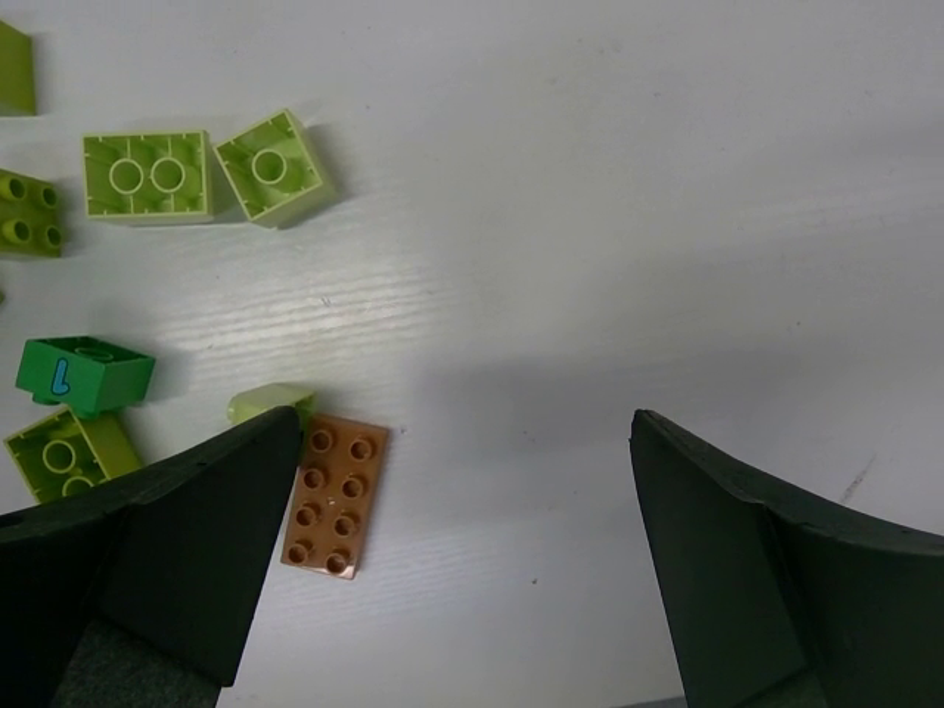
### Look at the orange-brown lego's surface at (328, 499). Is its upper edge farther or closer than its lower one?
Closer.

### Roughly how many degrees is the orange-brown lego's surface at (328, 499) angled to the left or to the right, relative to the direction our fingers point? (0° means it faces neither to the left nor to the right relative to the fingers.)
Right by 1°.

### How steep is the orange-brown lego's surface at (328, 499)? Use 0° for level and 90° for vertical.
2°.

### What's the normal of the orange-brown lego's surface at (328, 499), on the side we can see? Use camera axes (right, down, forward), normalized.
[-0.02, 0.09, -1.00]

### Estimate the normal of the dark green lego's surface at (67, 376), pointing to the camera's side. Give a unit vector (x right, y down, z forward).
[-0.05, 0.08, -1.00]

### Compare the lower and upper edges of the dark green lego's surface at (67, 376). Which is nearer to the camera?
Upper.

